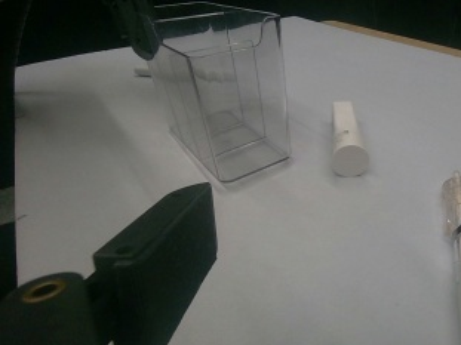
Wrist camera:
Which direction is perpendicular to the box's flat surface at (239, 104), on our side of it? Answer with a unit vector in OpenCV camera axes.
[0.44, 0.50, -0.75]
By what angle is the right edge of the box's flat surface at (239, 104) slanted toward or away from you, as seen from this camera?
29 degrees away
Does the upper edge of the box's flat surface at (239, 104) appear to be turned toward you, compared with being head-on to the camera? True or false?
true
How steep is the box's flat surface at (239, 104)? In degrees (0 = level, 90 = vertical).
87 degrees
